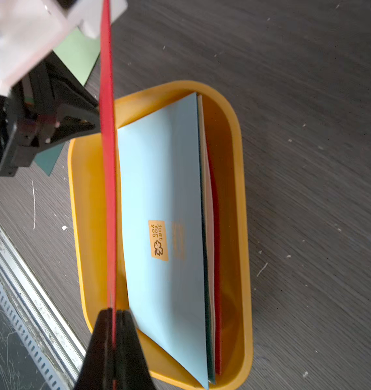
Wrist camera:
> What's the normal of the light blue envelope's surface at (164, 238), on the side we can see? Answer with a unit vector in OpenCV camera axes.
(-0.66, 0.09, -0.74)
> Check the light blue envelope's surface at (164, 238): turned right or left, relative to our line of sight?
left
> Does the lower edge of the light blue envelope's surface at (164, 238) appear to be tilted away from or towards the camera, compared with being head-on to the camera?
away
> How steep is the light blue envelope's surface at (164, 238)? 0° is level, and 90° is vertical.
26°
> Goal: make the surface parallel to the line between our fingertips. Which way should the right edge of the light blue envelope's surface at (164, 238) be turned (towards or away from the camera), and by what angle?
turn it away from the camera by 57°
